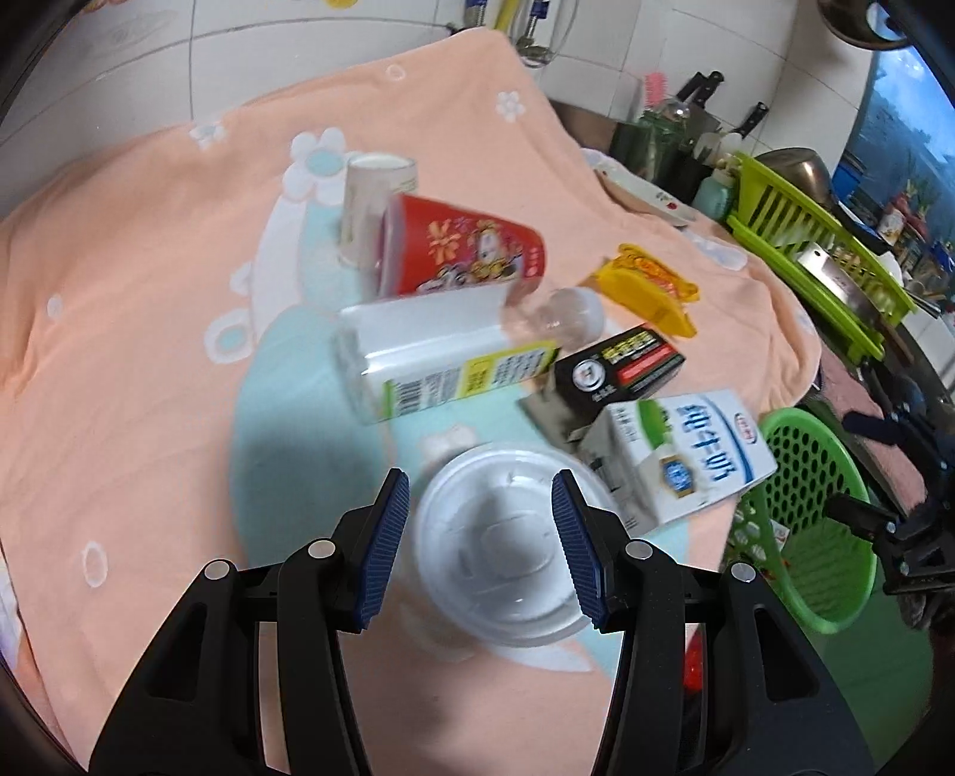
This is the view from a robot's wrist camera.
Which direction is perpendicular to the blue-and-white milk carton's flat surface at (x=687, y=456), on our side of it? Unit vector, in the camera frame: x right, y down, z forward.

[0.16, -0.61, -0.77]

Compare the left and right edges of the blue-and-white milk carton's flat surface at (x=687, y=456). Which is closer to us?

Left

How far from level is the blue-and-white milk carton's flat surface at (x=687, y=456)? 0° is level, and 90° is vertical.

1 degree

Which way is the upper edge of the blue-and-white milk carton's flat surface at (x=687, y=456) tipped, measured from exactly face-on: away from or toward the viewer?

Away

